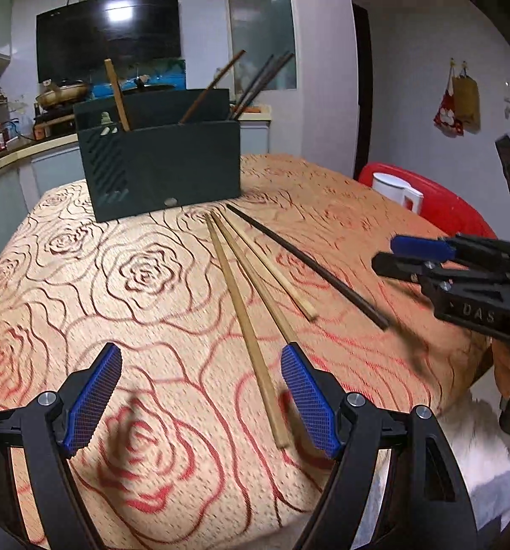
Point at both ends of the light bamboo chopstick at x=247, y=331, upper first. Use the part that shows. x=206, y=213 and x=283, y=448
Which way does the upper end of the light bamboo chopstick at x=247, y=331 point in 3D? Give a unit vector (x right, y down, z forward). x=-0.28, y=-0.58, z=0.76
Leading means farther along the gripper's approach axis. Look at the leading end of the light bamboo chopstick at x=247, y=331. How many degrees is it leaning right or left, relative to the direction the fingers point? left by 7°
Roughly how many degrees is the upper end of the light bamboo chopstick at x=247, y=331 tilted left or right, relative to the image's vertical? left by 18°
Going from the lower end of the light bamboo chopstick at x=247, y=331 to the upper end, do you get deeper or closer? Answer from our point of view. deeper
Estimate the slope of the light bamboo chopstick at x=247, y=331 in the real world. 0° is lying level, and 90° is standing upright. 0°
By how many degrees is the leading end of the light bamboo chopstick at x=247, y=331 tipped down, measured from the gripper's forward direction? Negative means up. -22
